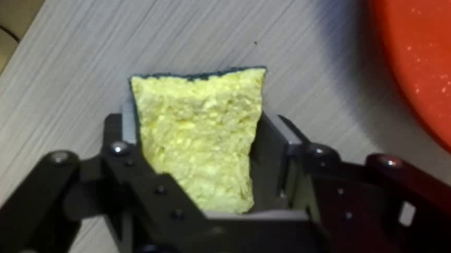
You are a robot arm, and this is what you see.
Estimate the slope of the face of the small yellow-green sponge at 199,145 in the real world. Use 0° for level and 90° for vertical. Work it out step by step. Normal (right, down, forward): [0.28, 0.25, -0.92]
Up: [0.25, 0.51, -0.83]
Result: 16°
